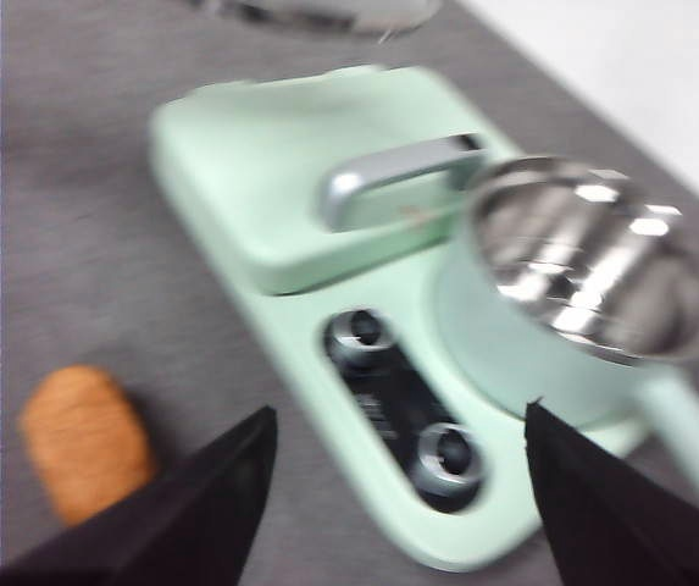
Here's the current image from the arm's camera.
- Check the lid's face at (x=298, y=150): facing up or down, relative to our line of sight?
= up
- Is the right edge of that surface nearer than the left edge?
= no
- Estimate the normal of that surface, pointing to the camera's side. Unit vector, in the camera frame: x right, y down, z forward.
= (0.18, -0.61, -0.77)
